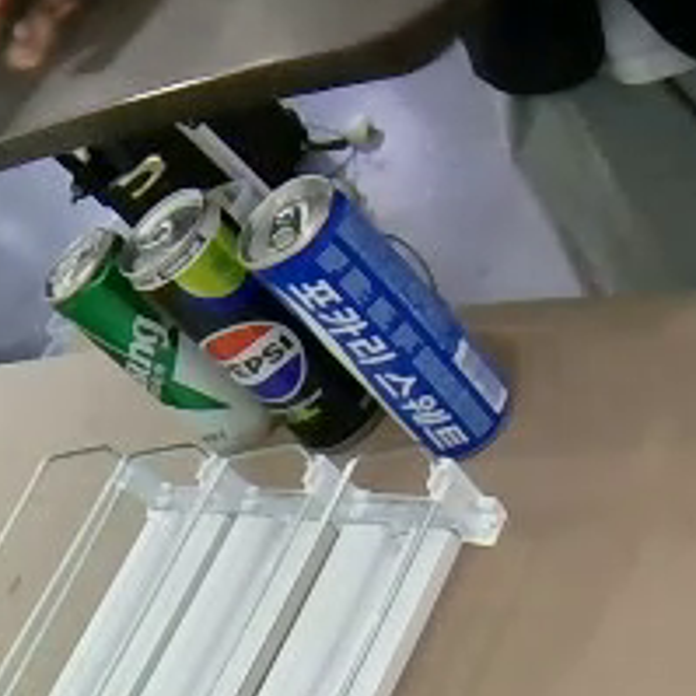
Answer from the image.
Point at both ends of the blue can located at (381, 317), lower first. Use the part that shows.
(491, 440) and (265, 199)
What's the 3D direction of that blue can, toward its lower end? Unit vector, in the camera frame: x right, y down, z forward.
x=0.62, y=0.63, z=0.47
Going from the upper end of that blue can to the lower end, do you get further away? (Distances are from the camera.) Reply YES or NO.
YES
